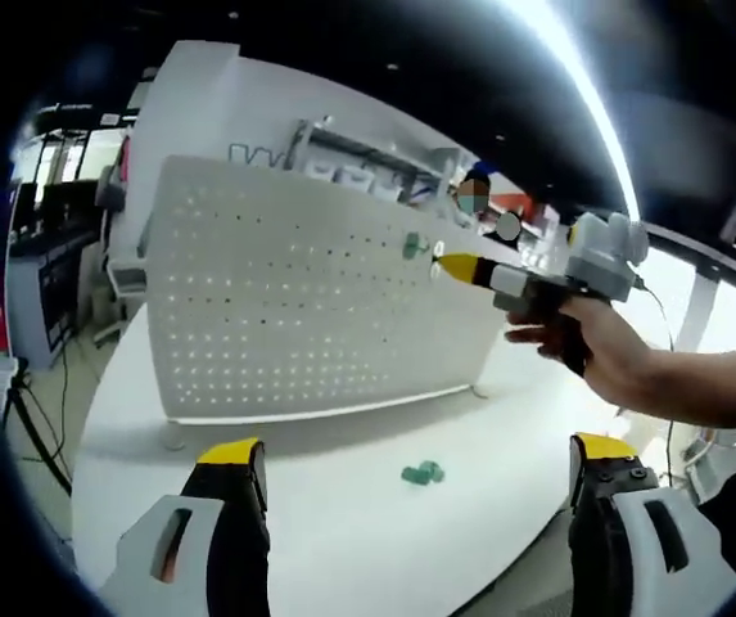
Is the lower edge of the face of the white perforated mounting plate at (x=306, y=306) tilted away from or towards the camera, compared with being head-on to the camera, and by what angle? 22 degrees away
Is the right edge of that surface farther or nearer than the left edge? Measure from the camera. farther
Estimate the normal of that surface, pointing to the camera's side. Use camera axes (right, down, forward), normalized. [0.46, 0.37, -0.81]
